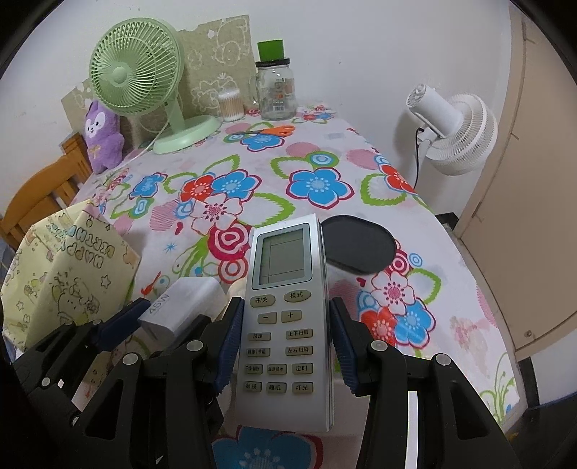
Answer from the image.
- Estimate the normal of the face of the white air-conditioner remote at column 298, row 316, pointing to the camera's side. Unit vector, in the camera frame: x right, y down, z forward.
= x=-0.35, y=-0.62, z=-0.71
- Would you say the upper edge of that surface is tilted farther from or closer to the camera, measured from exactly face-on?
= farther from the camera
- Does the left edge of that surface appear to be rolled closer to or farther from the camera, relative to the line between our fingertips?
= farther from the camera
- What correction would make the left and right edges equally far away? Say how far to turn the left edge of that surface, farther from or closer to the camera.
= turn it closer to the camera by 19°
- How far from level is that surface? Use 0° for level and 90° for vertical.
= 16°
